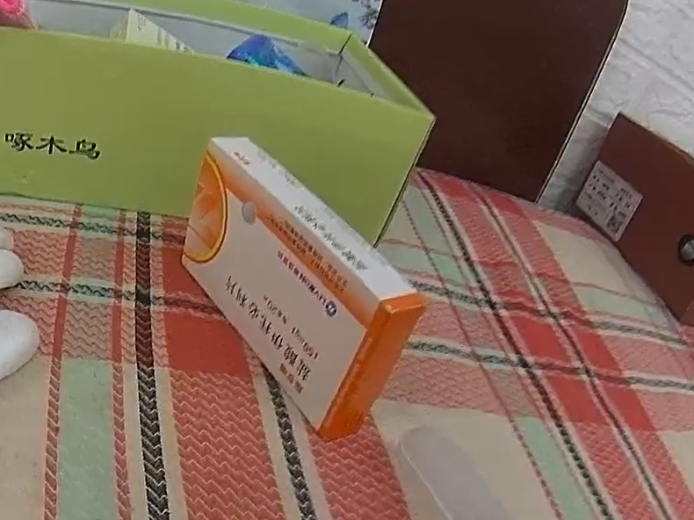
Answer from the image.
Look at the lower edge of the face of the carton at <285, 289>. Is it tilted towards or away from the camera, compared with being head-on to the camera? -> away
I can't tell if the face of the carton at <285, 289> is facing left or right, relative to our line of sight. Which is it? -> left
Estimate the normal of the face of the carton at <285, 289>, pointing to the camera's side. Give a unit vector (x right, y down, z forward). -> x=-0.71, y=0.12, z=-0.69
